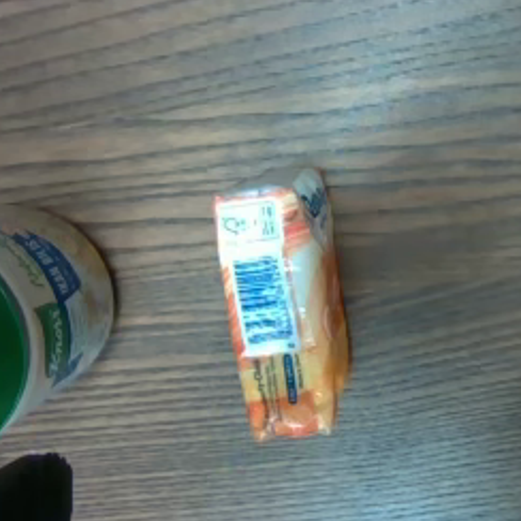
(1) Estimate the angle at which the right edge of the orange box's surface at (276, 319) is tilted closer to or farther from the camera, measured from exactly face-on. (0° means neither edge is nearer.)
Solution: 12 degrees closer.
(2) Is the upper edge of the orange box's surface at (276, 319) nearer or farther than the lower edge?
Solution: Nearer.
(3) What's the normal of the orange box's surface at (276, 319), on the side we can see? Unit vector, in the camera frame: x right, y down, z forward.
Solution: x=-0.23, y=0.20, z=-0.95
